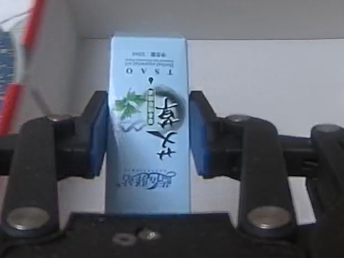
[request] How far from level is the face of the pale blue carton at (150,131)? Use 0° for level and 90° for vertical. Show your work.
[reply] Normal (right, down, forward): x=0.11, y=-0.21, z=-0.97
Up: x=-0.04, y=-0.39, z=-0.92
Result: 14°
